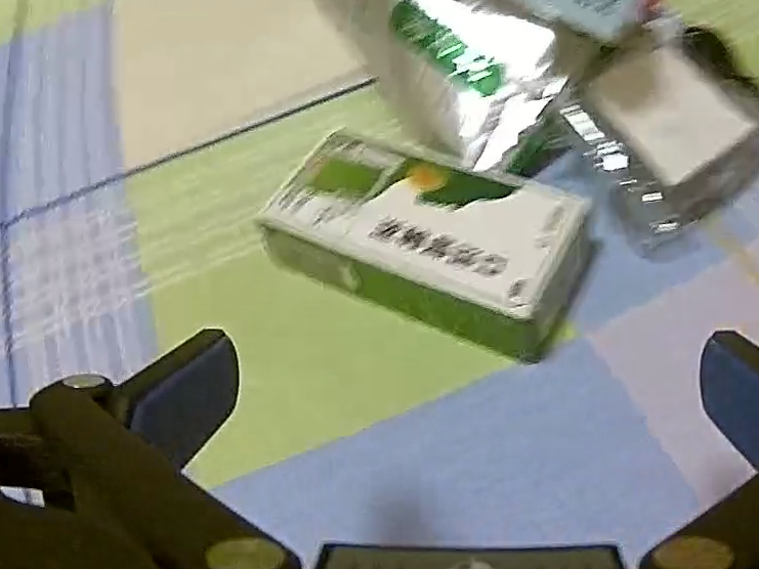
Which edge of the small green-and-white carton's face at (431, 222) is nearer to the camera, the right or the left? The right edge
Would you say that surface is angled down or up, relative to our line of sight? Up
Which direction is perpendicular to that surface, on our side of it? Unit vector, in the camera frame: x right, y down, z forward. x=-0.19, y=-0.56, z=-0.81
